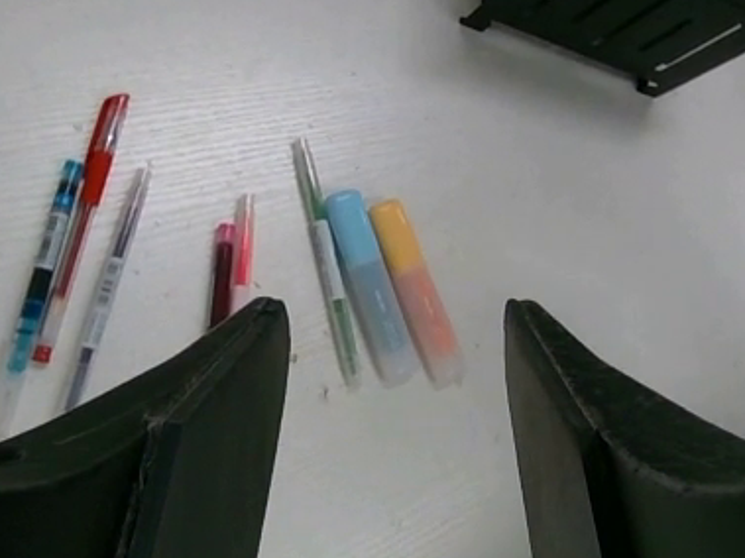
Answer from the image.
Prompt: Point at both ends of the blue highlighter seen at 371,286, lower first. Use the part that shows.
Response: 403,382 and 340,191

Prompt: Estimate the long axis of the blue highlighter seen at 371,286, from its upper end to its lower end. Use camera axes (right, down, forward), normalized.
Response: (0.31, 0.94, 0.10)

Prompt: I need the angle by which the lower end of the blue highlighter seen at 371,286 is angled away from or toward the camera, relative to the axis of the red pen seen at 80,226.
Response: 18 degrees away from the camera.

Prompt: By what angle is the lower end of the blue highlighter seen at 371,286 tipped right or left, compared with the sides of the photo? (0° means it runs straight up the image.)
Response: 18 degrees right.

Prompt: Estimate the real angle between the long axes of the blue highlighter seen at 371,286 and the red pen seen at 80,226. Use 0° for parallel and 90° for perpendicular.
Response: 33 degrees.

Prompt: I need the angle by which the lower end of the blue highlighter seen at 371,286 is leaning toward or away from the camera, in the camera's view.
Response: 6 degrees away from the camera.

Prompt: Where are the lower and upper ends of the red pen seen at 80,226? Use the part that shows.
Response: 41,364 and 119,92

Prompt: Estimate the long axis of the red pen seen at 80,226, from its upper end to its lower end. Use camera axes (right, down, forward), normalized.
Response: (-0.16, 0.96, -0.22)

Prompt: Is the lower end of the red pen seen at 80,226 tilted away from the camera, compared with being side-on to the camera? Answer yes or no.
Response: No.

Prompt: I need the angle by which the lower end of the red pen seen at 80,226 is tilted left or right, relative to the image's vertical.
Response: 16 degrees left.

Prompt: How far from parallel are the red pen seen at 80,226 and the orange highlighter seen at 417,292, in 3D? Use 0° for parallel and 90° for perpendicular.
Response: 37 degrees.

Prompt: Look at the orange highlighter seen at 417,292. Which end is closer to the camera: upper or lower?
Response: The upper end.

